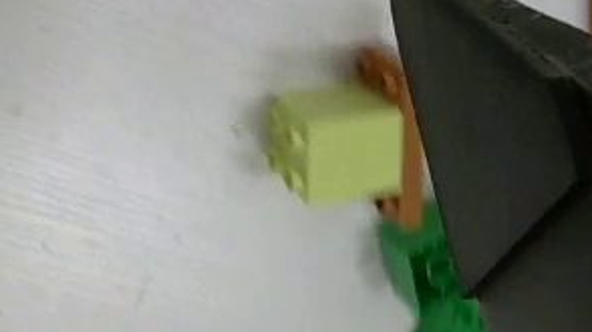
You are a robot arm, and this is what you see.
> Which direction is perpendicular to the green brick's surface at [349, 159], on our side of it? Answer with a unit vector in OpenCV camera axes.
(0.40, 0.38, -0.83)
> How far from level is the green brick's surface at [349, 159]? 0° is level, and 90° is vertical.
2°
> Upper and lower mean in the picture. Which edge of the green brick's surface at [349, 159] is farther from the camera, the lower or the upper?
the lower edge
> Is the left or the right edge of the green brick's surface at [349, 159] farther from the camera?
the right edge
